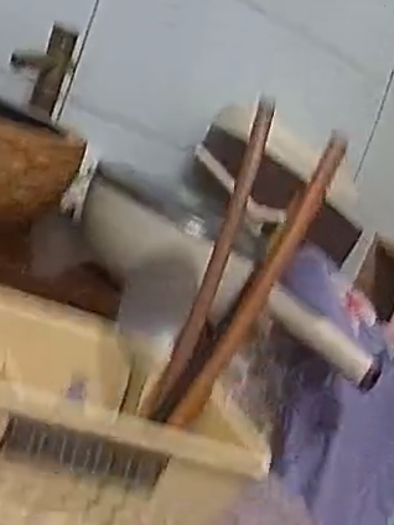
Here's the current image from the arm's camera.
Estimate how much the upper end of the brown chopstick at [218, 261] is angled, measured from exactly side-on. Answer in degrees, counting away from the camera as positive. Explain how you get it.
Ends: upper [269, 99]; lower [154, 420]
Axis, lower to upper (right, down, forward): x=0.36, y=-0.86, z=0.36
Result: 23

